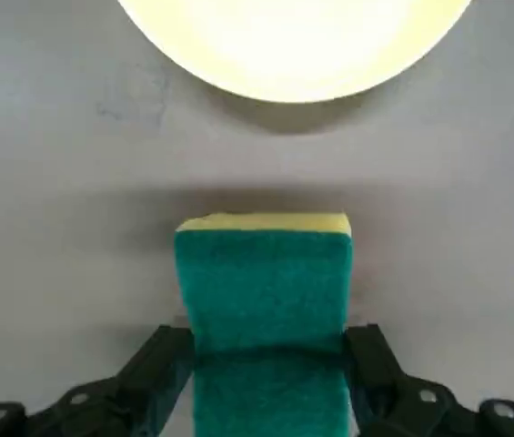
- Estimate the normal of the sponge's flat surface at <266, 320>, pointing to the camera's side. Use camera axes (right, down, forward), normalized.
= (-0.09, 0.25, -0.96)
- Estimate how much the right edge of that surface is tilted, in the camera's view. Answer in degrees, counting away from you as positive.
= -4
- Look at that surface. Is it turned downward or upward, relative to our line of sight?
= downward
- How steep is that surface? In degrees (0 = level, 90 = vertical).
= 3 degrees
